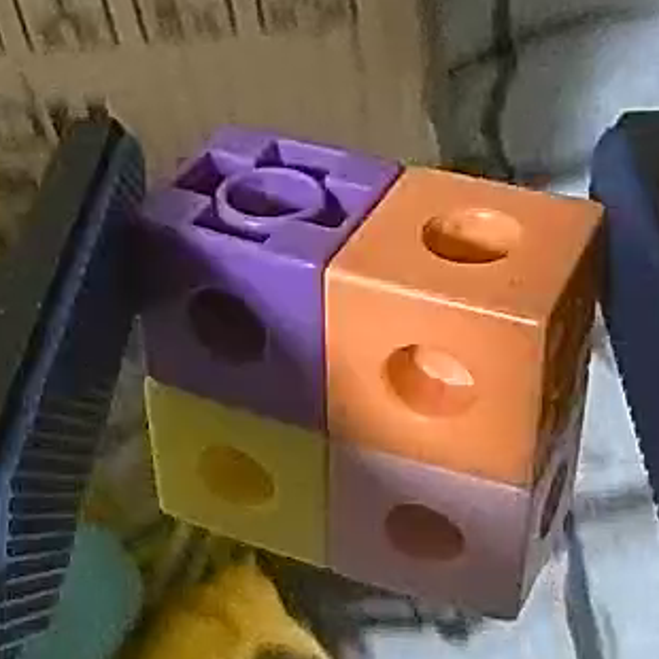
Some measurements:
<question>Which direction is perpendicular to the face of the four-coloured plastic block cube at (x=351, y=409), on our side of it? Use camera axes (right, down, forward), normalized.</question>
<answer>(-0.37, 0.62, -0.69)</answer>
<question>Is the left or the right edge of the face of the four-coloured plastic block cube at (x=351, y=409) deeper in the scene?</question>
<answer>The left edge</answer>
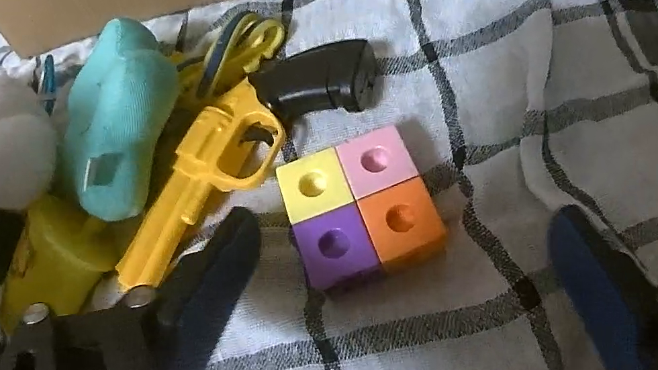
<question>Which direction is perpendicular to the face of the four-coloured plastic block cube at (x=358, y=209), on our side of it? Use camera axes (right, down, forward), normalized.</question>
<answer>(-0.23, -0.37, -0.90)</answer>
